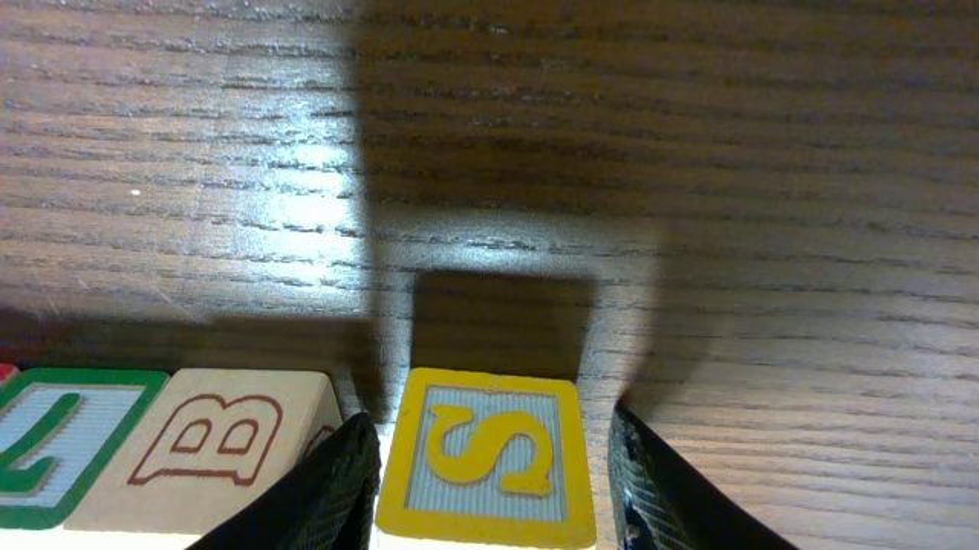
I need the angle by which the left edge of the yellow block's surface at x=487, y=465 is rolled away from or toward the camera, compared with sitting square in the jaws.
Toward by 4°.
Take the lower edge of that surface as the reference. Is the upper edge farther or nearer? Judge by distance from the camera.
Farther.
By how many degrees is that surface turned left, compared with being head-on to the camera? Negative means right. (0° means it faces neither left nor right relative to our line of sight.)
-5
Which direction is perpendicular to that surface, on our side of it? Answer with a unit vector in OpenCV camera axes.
(0.08, -0.78, -0.62)
